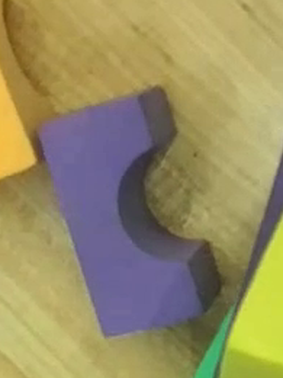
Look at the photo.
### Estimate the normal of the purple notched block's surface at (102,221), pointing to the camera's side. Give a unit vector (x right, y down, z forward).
x=-0.25, y=0.14, z=-0.96

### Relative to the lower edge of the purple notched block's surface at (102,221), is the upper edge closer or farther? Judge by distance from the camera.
closer

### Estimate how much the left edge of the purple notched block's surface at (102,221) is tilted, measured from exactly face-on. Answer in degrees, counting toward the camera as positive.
-17

